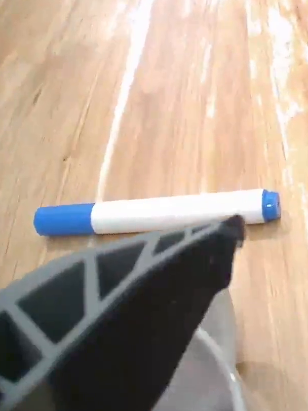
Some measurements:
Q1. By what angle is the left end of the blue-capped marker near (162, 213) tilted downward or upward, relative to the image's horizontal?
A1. down by 6°

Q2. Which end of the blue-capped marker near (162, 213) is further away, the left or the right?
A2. left

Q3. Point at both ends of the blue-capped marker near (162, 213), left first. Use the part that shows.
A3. (34, 224) and (279, 199)

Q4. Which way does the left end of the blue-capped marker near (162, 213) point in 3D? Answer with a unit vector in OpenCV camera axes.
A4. x=-0.92, y=0.08, z=0.38

